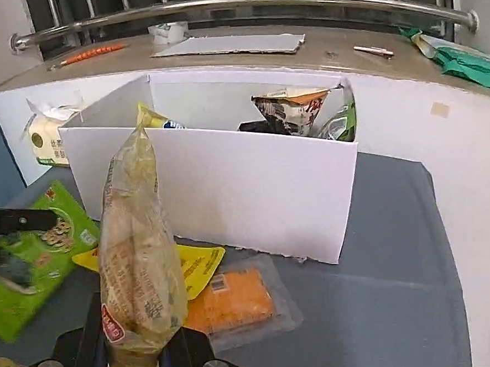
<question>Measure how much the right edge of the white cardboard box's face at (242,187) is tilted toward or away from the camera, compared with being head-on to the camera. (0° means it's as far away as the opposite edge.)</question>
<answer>toward the camera by 17 degrees</answer>
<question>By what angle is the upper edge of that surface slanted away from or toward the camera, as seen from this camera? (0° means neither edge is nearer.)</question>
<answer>toward the camera by 33 degrees</answer>
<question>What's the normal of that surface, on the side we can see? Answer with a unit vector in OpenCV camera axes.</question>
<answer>x=-0.24, y=0.52, z=-0.82</answer>
